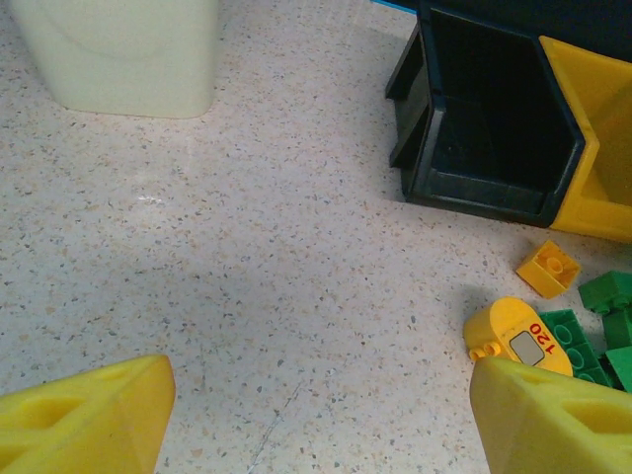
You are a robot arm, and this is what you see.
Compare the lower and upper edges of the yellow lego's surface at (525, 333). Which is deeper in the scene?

upper

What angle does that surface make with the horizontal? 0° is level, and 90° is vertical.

1°

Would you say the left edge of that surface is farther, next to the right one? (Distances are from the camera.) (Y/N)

N

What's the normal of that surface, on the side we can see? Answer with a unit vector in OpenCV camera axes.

x=0.22, y=-0.50, z=-0.84

